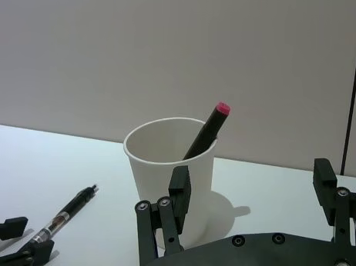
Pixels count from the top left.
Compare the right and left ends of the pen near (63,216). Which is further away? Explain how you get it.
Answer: Ends: left (23,254); right (96,185)
Axis, right to left (right, down, forward): [-0.38, 0.44, -0.81]
Result: right
